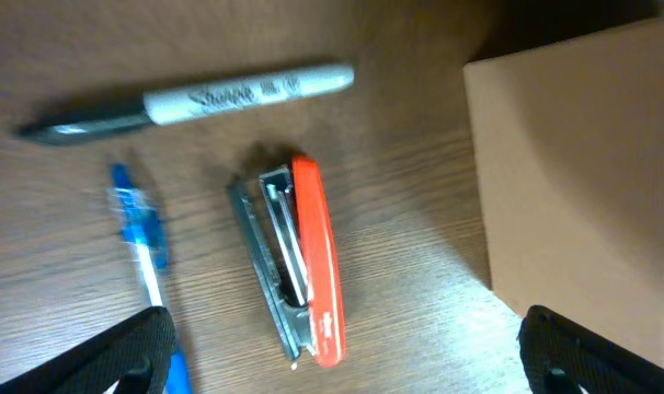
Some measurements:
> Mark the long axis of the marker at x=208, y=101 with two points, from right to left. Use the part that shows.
x=353, y=72 and x=19, y=138
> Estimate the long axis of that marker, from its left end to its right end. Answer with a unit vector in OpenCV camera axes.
x=0.96, y=-0.24, z=0.11
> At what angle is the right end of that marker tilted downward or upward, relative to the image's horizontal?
11° up
